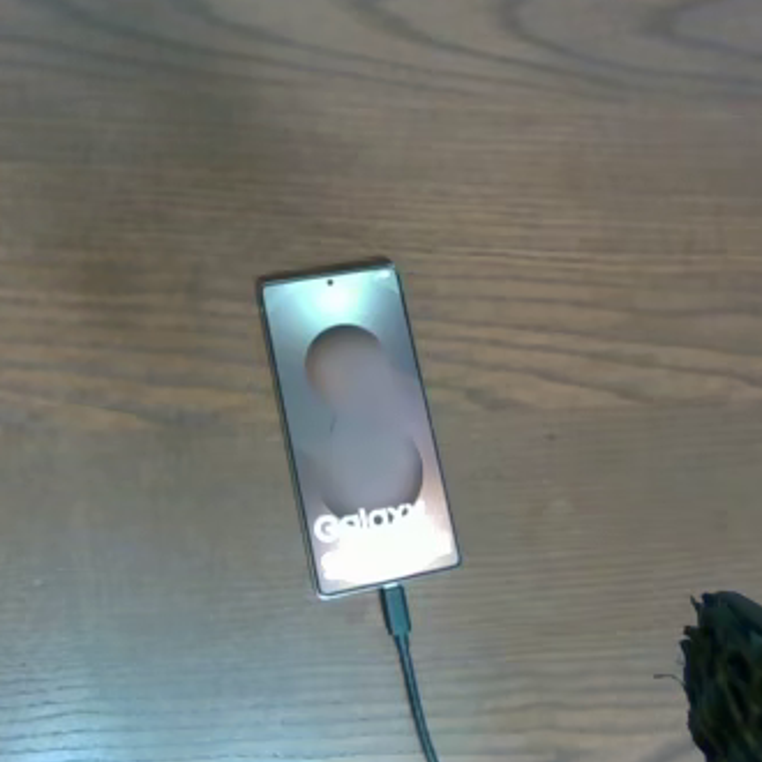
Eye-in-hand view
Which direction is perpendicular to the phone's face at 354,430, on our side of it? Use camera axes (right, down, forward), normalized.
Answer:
[0.26, -0.15, -0.95]
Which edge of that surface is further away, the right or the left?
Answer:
Right
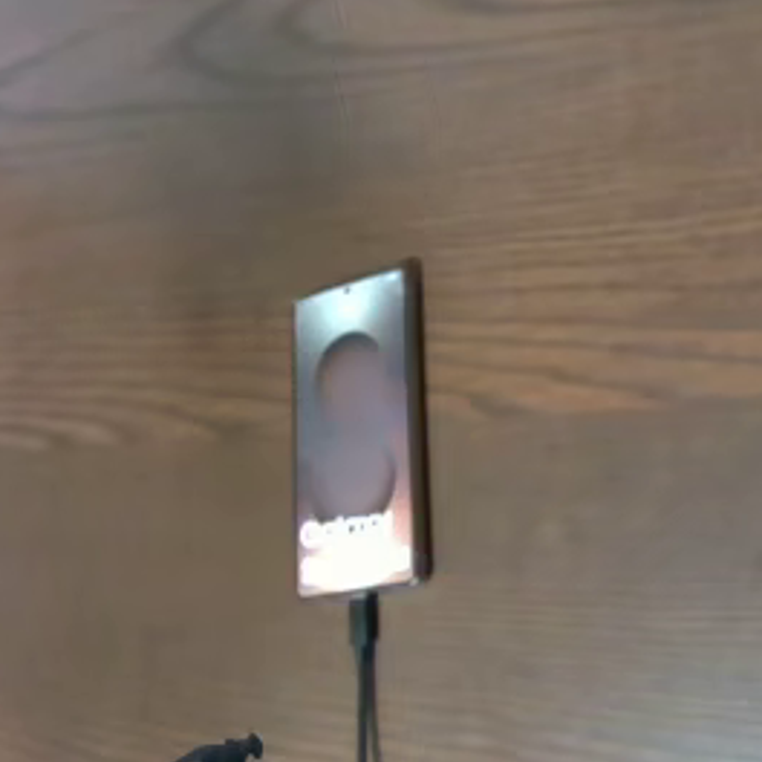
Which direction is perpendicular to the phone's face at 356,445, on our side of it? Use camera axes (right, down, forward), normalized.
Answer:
[-0.66, -0.21, -0.73]
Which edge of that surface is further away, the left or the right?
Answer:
Left
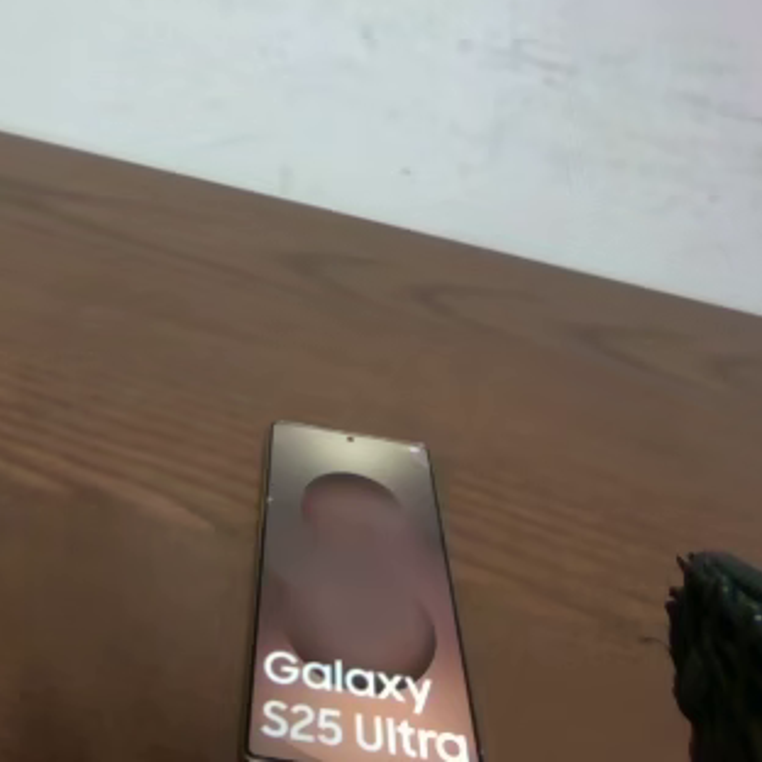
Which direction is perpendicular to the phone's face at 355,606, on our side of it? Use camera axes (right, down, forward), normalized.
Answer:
[0.25, -0.79, -0.56]
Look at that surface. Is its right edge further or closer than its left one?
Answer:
Further
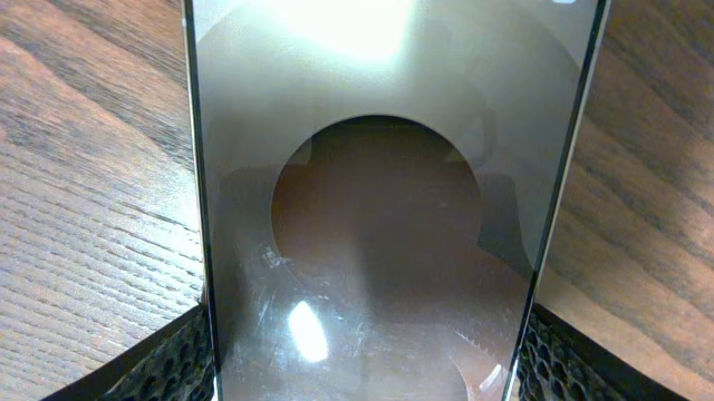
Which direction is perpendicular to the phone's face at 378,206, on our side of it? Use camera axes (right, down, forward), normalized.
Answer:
[0.01, 0.31, -0.95]
